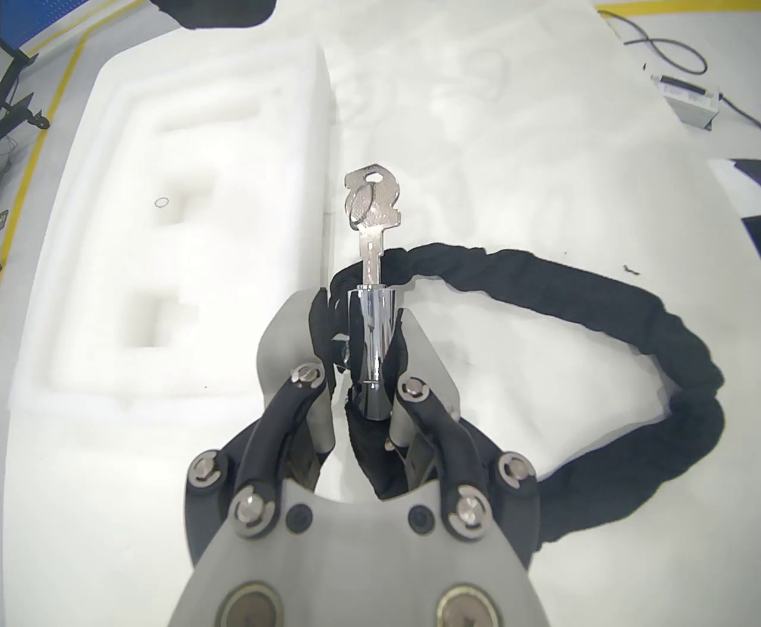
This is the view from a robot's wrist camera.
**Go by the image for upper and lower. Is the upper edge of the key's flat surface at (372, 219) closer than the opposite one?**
No

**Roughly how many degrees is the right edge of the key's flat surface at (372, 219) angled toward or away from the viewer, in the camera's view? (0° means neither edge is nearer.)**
1° toward

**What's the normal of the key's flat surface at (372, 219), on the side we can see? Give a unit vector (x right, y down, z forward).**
x=0.01, y=-0.09, z=-1.00

